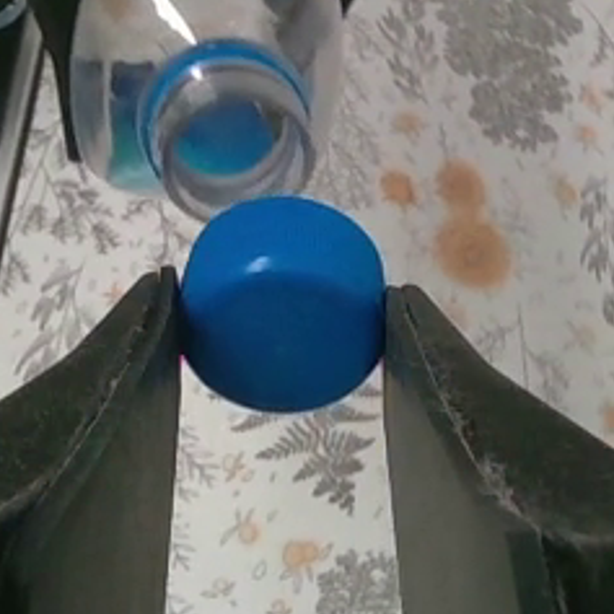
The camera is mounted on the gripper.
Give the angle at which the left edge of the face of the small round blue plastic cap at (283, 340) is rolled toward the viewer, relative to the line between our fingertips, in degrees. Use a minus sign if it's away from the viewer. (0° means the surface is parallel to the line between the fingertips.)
1
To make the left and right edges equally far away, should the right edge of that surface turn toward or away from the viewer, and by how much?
Turn it toward the viewer by 1°
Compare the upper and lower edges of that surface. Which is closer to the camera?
The upper edge
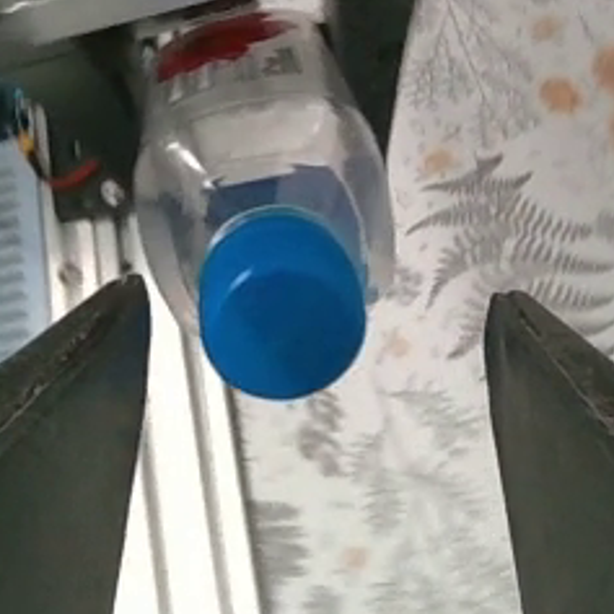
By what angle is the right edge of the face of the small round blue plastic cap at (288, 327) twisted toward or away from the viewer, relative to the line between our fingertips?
Away from the viewer by 7°
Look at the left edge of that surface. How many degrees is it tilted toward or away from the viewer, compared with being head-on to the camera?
Toward the viewer by 5°
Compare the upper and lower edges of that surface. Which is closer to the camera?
The upper edge
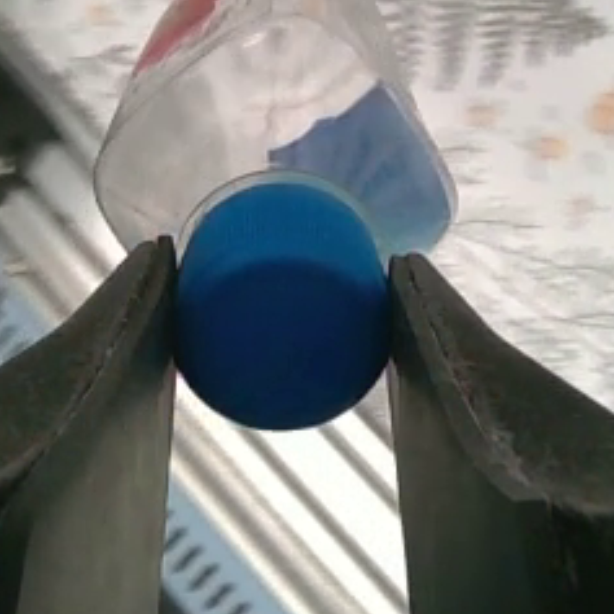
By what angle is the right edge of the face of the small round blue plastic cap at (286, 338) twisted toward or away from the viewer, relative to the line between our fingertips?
Away from the viewer by 7°
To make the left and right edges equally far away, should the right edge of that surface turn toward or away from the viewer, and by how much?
Turn it toward the viewer by 6°
